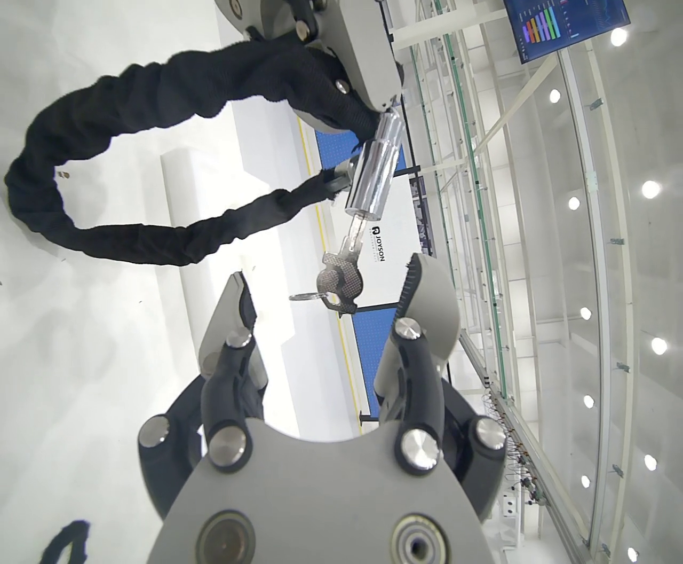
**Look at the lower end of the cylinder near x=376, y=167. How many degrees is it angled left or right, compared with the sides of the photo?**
17 degrees left

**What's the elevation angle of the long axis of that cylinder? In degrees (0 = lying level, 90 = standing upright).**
25 degrees

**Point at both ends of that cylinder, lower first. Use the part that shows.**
x=361, y=218 and x=394, y=108

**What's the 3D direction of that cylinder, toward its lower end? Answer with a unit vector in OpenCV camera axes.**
x=-0.30, y=0.96, z=0.02

